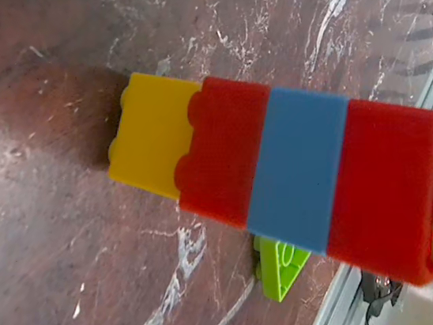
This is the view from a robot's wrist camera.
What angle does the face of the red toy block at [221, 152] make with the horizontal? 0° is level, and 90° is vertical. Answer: 89°
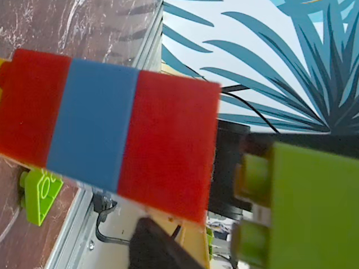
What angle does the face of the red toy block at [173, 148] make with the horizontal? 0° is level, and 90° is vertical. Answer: 86°
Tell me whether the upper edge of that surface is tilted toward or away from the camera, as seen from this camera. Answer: away
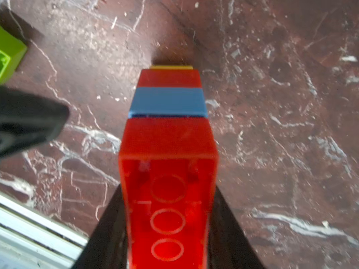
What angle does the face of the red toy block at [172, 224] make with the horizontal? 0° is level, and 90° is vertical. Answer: 6°
